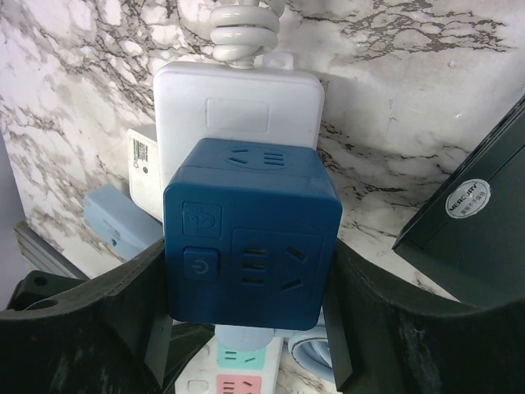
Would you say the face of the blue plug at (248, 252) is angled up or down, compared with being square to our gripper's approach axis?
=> Up
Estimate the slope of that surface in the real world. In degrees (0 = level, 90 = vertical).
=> 33 degrees
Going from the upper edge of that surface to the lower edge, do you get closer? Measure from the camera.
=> No
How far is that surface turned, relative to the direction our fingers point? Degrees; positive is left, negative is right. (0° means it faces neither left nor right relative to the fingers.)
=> 1
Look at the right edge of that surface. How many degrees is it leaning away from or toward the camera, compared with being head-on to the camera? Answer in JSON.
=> {"direction": "toward", "degrees": 4}
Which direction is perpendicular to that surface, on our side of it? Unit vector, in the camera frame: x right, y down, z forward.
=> [-0.02, 0.34, -0.94]
